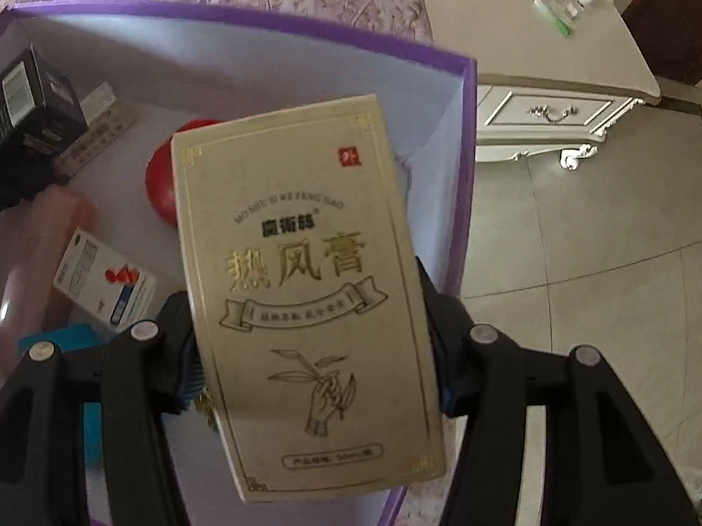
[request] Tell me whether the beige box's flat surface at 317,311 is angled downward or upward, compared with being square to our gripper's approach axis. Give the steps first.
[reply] Normal (right, down, forward): [0.09, 0.02, -1.00]
Fingers: [-0.09, -0.49, 0.87]
Result: Upward.
